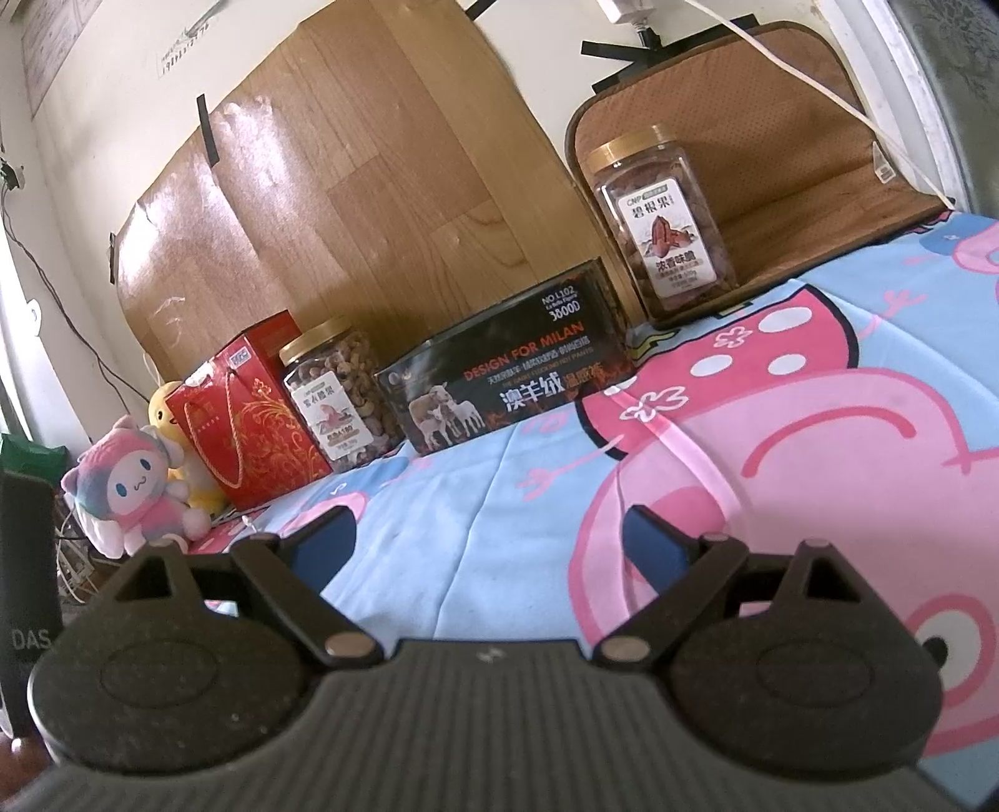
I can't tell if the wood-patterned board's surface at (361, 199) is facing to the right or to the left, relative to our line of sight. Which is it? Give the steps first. Normal (right, down, forward): (-0.17, 0.44, -0.88)
Result: left
